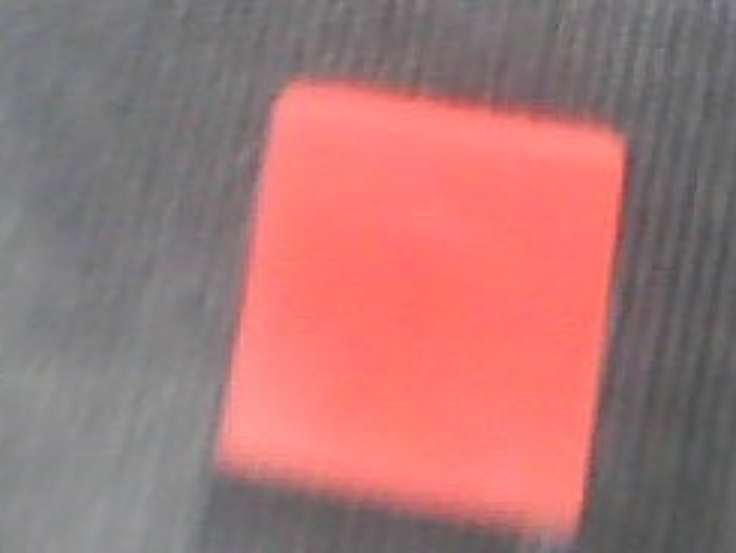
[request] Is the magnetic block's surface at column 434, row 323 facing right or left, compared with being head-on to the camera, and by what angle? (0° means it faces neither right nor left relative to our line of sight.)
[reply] Left by 5°.
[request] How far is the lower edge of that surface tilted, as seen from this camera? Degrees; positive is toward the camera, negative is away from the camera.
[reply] -6
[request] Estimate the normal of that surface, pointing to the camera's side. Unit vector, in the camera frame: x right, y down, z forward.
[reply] (-0.13, 0.08, -0.99)
